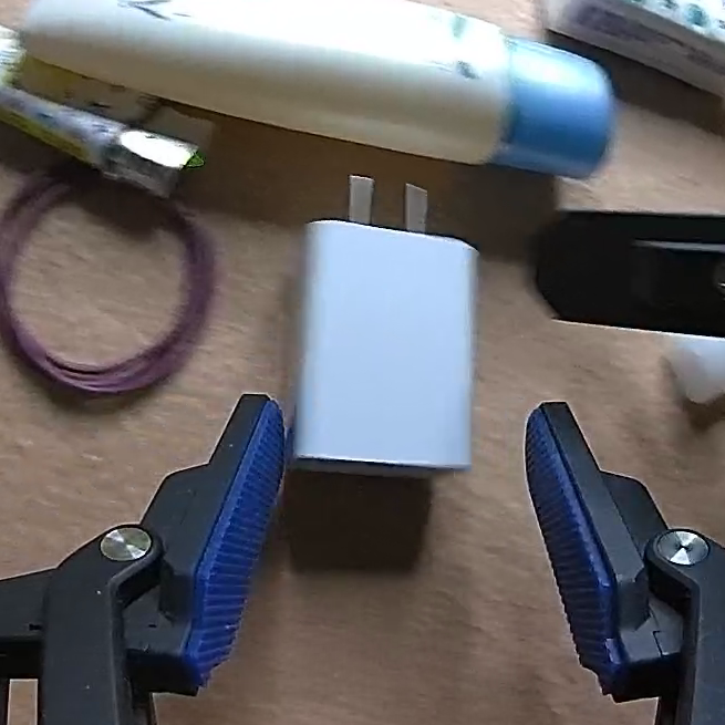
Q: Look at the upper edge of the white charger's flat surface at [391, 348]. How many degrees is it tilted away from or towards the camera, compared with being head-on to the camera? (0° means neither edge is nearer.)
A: 18° away
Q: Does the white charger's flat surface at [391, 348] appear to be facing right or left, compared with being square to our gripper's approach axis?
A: right
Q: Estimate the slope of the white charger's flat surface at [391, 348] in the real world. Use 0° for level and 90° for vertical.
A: 1°
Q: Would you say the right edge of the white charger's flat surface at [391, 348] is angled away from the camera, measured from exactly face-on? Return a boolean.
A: true
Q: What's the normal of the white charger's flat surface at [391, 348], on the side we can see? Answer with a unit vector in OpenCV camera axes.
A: x=0.24, y=-0.27, z=-0.93
